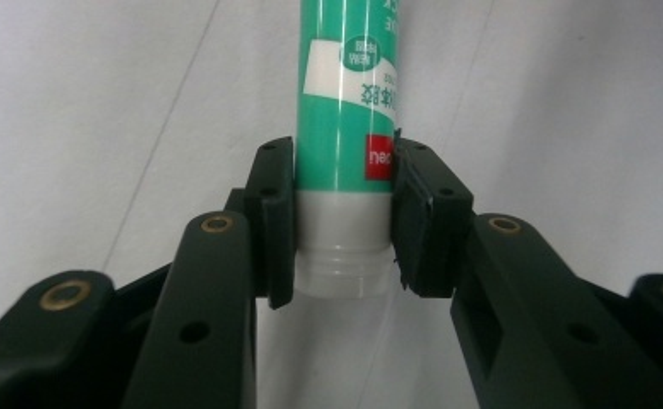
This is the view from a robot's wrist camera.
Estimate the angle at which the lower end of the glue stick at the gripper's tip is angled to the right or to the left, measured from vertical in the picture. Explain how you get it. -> Ends: lower (342, 297); upper (347, 0)
Result: 1 degree to the left.
